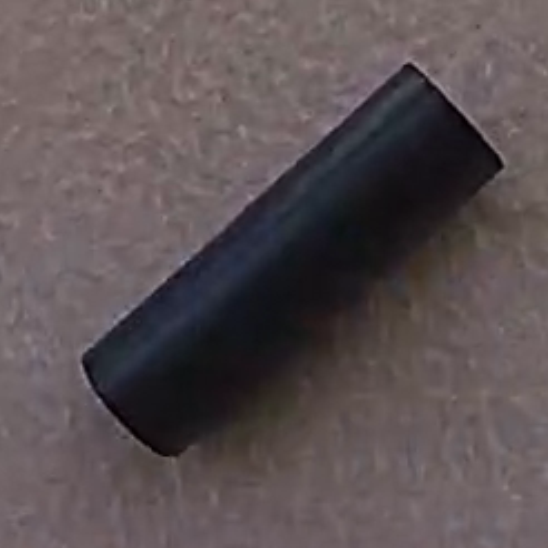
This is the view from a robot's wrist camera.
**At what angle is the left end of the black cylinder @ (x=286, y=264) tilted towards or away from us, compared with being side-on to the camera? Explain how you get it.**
Ends: left (x=116, y=421); right (x=453, y=102)
Axis, right to left (right, down, forward): x=-0.72, y=0.69, z=0.12
Result: 6 degrees away from us

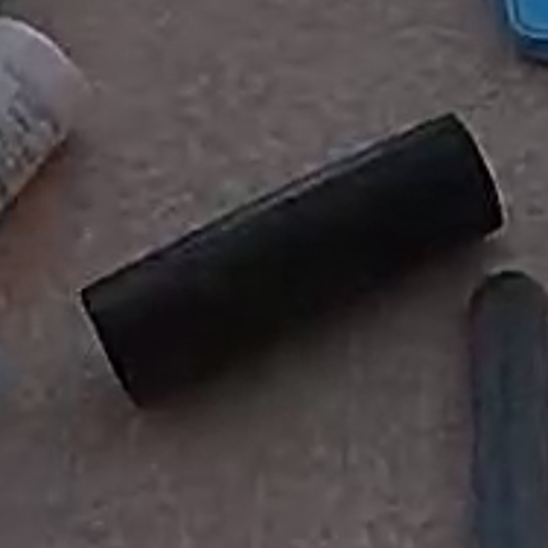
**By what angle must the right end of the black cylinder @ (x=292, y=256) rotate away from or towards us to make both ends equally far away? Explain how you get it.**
Ends: right (x=485, y=160); left (x=103, y=357)
Axis, left to right (right, down, forward): x=0.89, y=-0.45, z=0.08
Result: turn it 5 degrees towards us

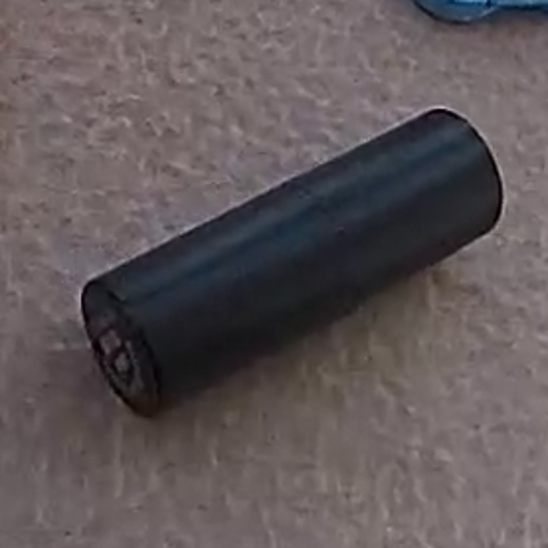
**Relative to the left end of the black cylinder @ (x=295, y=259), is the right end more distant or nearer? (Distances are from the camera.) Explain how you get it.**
Ends: right (x=487, y=148); left (x=99, y=366)
Axis, left to right (right, down, forward): x=0.78, y=-0.42, z=0.46
Result: more distant

